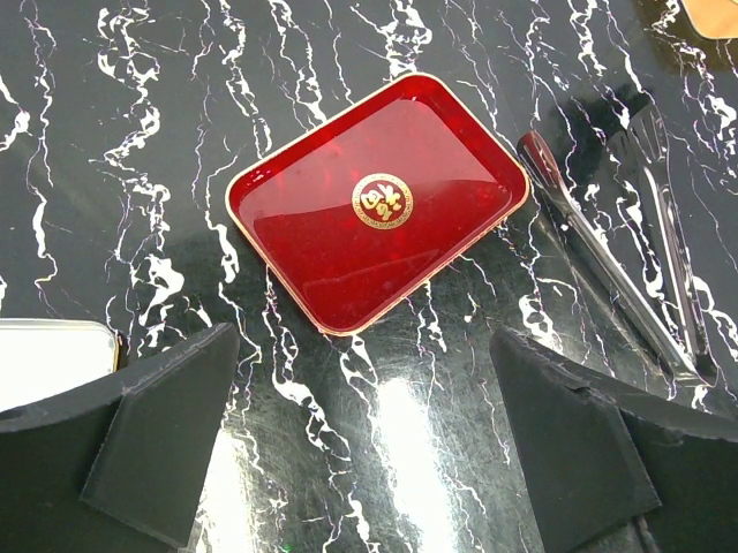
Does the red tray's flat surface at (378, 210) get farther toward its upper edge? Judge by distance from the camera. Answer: yep
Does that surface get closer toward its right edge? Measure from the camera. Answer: nope
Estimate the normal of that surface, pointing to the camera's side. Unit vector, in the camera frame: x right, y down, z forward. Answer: [0.12, -0.29, -0.95]
